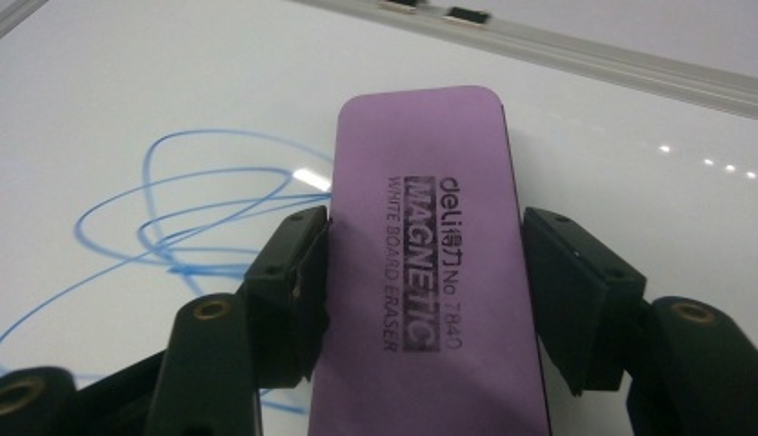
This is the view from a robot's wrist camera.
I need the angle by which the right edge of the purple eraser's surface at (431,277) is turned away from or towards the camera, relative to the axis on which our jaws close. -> 7° towards the camera.
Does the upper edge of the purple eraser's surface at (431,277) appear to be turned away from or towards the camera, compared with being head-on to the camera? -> Away from the camera.
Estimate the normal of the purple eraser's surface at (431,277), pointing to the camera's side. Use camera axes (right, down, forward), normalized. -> x=-0.12, y=-0.39, z=-0.91
